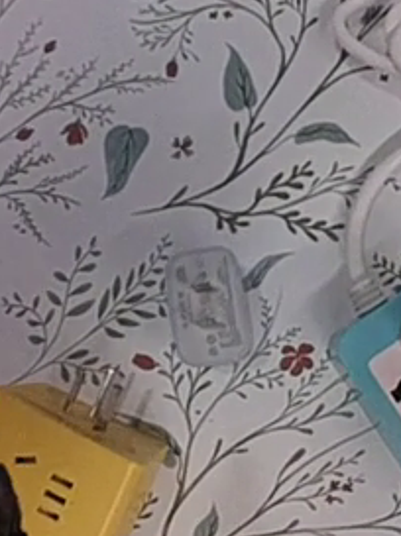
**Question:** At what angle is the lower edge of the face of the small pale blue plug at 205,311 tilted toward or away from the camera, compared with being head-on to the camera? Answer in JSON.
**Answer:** {"direction": "toward", "degrees": 4}

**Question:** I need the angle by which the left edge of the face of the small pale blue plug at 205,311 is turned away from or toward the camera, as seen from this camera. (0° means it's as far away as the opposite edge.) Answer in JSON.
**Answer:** {"direction": "away", "degrees": 4}

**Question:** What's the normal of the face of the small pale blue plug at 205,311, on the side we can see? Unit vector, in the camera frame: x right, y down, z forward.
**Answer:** x=-0.08, y=-0.14, z=-0.99

